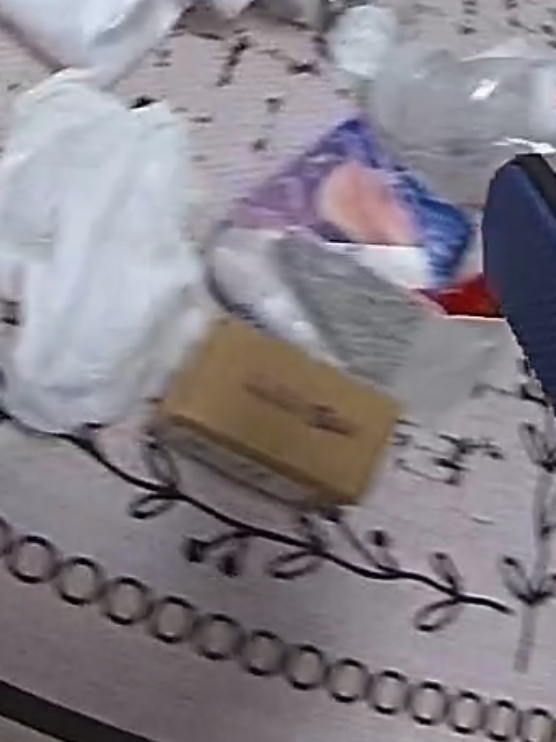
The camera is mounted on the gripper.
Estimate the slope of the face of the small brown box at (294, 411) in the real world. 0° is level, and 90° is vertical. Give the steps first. Normal (right, down, forward): [0.34, -0.21, -0.92]
Up: [0.43, -0.43, -0.80]
Result: 15°
